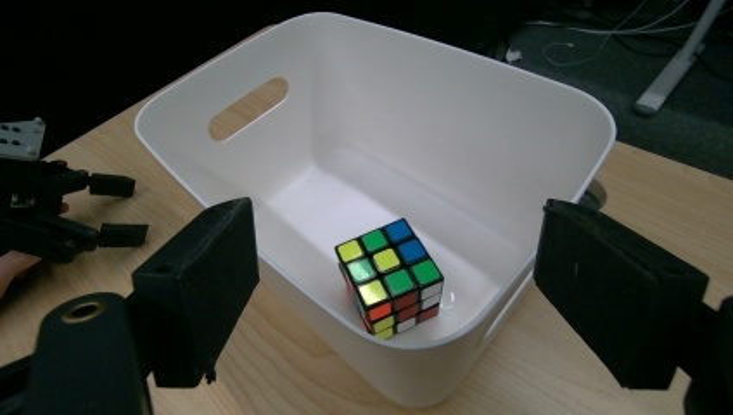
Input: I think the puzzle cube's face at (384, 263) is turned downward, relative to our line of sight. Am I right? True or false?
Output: False
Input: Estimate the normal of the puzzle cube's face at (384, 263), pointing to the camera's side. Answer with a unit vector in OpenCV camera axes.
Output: (-0.09, -0.64, -0.76)
